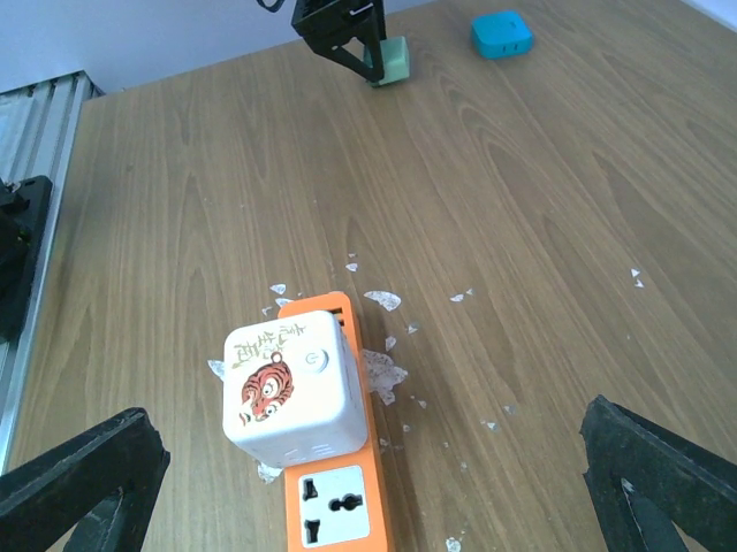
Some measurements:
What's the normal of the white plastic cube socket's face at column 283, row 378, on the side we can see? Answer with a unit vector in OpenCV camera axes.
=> x=-0.14, y=-0.56, z=-0.81
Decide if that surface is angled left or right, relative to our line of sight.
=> left
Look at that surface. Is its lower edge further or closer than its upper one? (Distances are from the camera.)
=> closer
